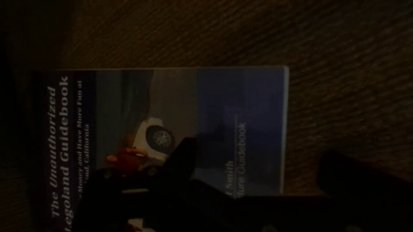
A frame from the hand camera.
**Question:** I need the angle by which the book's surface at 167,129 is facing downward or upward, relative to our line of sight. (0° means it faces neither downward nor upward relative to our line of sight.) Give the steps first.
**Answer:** Normal (right, down, forward): [-0.42, 0.02, -0.91]
Result: down by 4 degrees

